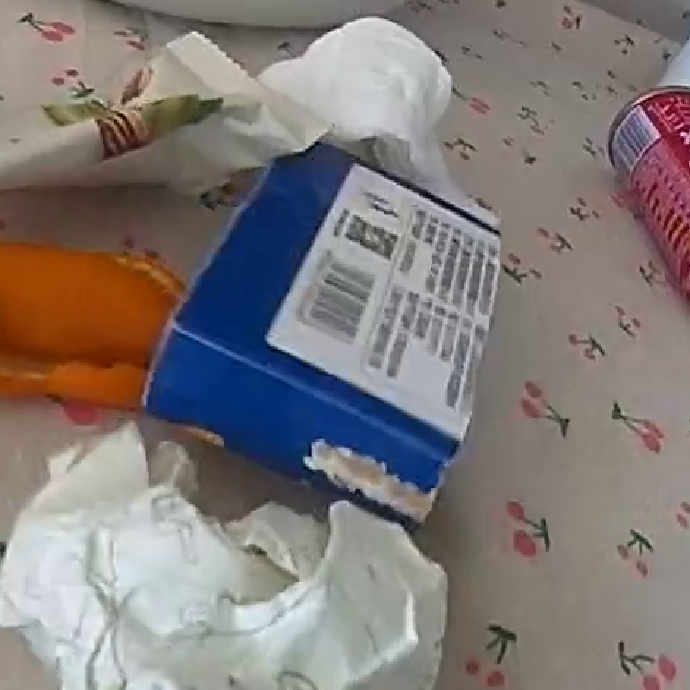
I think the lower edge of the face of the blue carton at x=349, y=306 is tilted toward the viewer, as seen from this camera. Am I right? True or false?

True.

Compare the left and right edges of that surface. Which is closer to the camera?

The left edge.

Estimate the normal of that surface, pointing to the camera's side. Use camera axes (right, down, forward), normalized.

[0.41, -0.65, -0.64]

